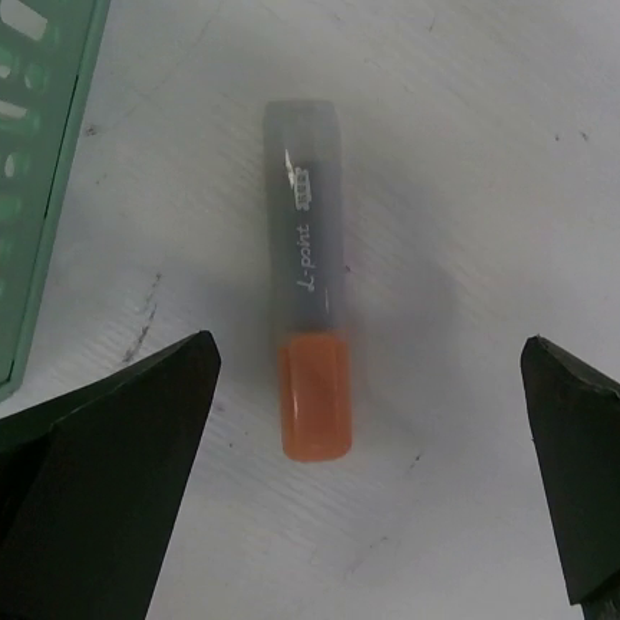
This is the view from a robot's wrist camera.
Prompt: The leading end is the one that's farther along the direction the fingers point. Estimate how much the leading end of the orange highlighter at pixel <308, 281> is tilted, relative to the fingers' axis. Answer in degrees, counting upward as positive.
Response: 40

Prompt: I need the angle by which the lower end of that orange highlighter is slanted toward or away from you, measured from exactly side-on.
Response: 0°.

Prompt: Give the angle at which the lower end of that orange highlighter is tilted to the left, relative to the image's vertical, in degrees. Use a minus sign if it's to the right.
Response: -3

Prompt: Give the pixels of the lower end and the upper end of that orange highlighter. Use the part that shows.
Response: <318, 461> and <299, 101>

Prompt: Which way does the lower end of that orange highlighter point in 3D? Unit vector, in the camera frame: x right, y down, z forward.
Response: x=0.05, y=1.00, z=0.06

